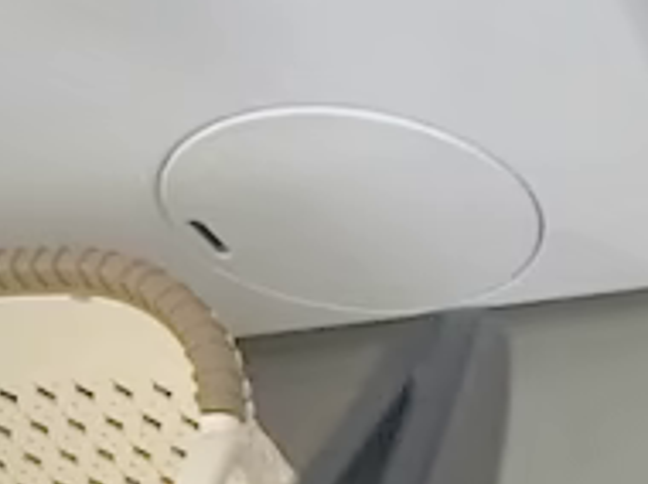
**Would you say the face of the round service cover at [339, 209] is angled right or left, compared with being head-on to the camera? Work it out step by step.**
Normal (right, down, forward): (-0.14, 0.85, -0.51)
Result: Left

